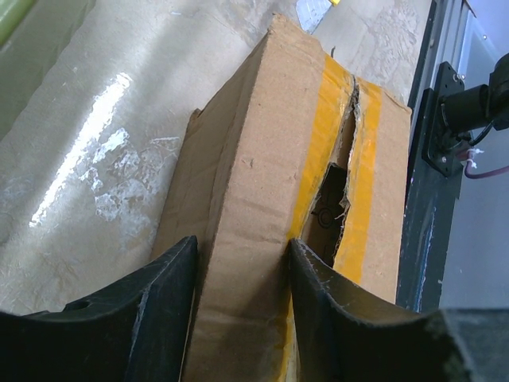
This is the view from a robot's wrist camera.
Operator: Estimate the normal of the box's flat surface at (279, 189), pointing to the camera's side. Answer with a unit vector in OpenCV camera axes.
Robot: x=0.51, y=-0.15, z=-0.85
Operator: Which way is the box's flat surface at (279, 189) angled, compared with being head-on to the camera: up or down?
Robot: up
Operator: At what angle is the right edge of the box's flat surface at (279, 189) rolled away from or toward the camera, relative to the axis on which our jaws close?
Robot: 31 degrees away
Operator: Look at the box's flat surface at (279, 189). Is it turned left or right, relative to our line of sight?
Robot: right
